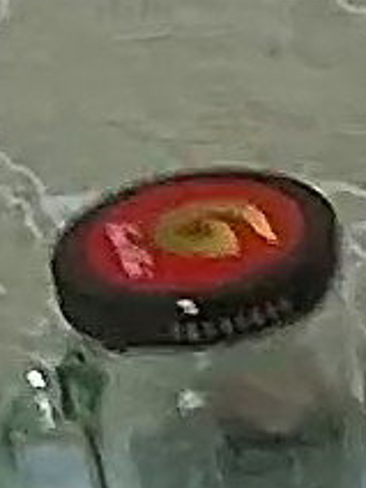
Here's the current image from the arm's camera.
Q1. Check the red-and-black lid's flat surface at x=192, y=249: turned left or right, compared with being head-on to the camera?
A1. Left

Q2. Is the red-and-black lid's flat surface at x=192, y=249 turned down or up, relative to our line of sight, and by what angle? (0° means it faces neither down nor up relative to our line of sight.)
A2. Up by 59 degrees

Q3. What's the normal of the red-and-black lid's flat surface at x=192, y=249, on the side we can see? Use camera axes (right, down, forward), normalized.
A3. x=-0.13, y=-0.86, z=-0.50

